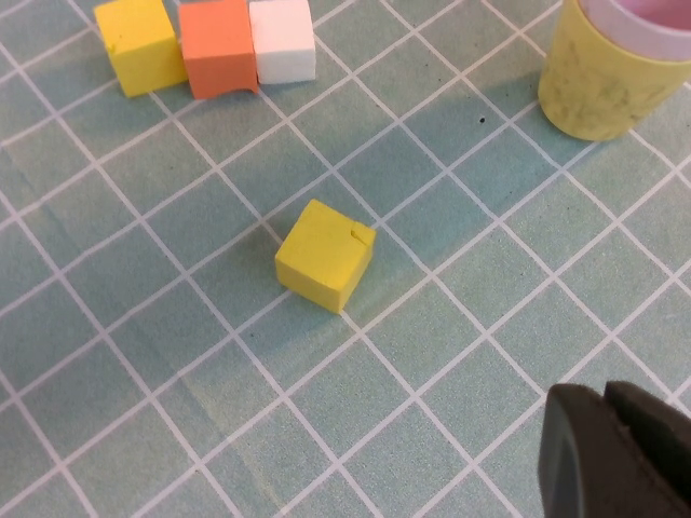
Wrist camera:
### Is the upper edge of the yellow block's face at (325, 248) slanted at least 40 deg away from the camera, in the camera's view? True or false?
false

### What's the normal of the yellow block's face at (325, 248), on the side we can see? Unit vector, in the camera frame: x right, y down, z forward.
(0.04, -0.37, -0.93)

